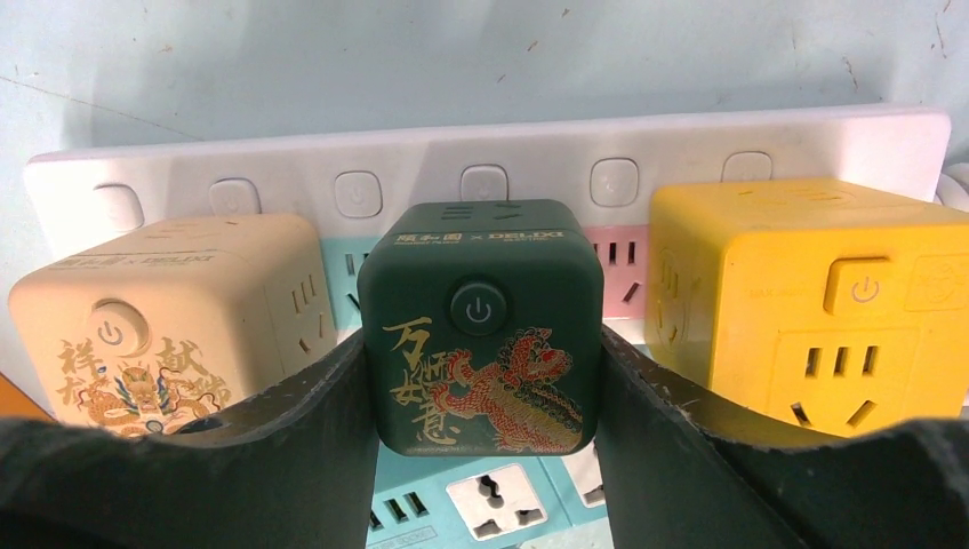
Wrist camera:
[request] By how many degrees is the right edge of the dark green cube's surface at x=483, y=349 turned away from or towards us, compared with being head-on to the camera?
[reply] towards by 3°
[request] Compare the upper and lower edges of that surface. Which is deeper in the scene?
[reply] lower
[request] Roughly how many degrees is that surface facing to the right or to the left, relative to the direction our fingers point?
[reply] left by 2°
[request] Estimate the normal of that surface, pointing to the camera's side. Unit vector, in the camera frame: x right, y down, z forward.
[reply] x=-0.04, y=0.30, z=-0.95
